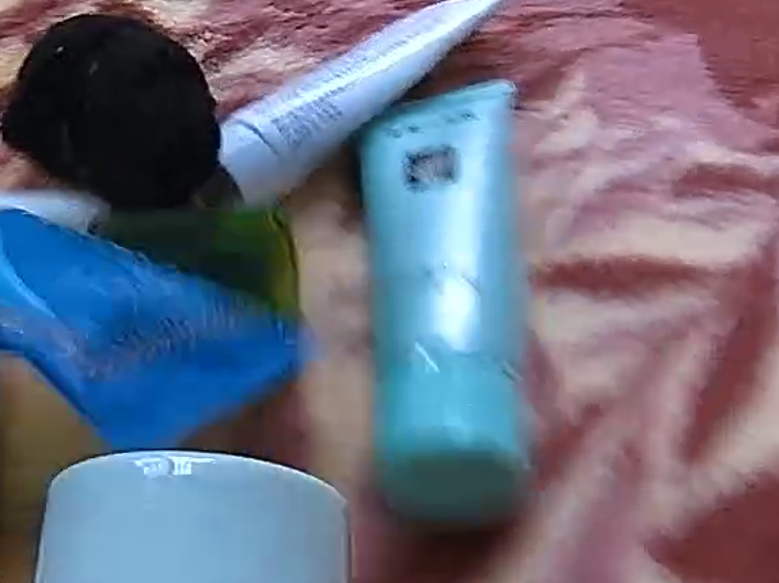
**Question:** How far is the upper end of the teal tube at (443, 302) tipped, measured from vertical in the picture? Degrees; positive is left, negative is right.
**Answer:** 2

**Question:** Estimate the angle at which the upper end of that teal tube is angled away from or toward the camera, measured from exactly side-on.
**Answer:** Away from the camera by 45 degrees.

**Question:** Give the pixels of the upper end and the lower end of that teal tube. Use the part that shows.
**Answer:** (427, 82) and (446, 523)

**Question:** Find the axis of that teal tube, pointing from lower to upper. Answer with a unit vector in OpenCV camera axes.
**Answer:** [0.01, -0.74, 0.67]

